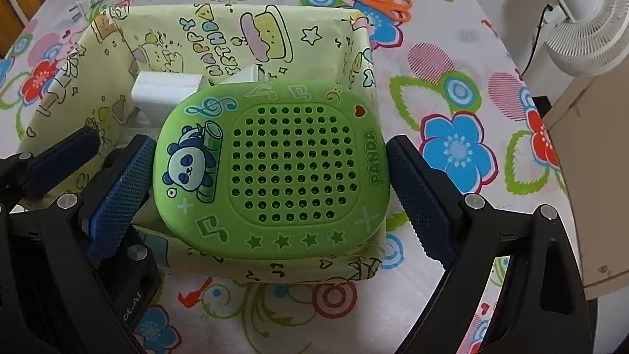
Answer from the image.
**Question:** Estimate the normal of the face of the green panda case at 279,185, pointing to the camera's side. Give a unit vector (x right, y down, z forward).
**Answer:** (0.14, -0.24, -0.96)

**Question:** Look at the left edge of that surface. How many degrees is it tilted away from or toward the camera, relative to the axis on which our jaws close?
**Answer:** 0 degrees

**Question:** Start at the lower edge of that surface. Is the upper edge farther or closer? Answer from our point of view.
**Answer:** Farther

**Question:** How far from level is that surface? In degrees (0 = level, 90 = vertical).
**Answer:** 8 degrees

